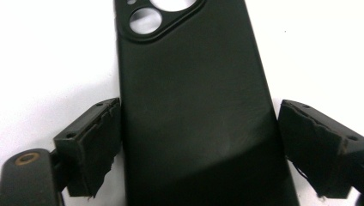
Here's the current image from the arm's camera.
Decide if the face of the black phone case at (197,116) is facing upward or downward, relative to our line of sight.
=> up
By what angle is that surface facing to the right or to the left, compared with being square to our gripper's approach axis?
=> 1 degree left
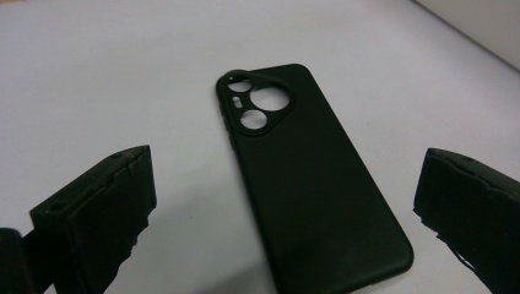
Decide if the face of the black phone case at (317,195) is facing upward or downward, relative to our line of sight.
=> up
